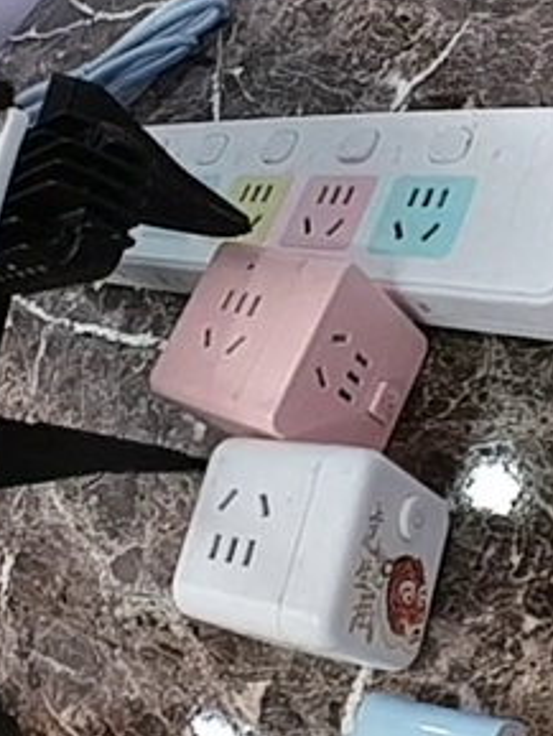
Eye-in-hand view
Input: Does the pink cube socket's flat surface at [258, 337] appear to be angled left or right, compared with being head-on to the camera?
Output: Left
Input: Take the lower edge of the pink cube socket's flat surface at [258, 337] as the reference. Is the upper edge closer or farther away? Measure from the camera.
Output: Farther away
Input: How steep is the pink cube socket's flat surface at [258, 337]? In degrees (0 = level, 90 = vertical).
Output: 2°
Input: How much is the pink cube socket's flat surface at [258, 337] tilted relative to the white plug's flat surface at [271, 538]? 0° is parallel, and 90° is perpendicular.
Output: 2°
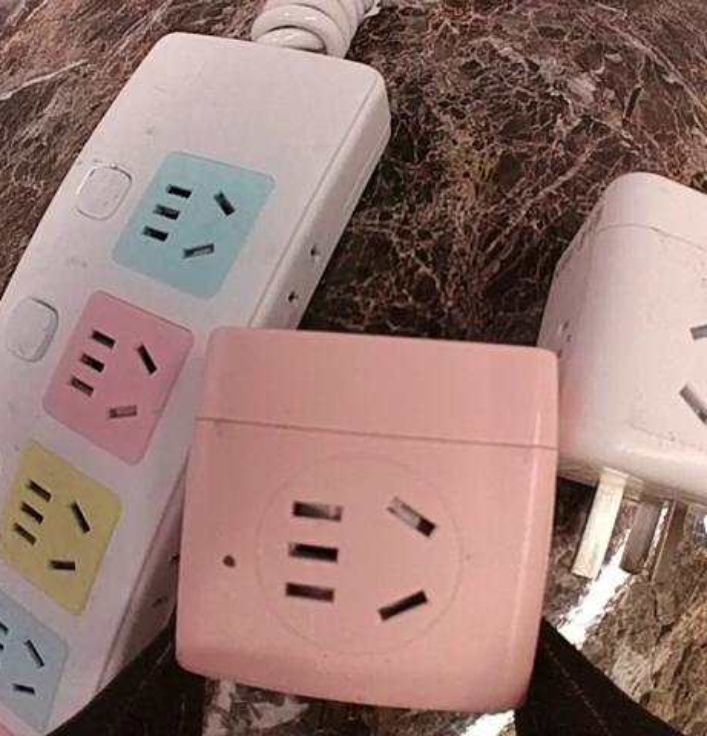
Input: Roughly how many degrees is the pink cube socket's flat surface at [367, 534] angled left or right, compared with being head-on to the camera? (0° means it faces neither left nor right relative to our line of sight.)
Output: 5° left
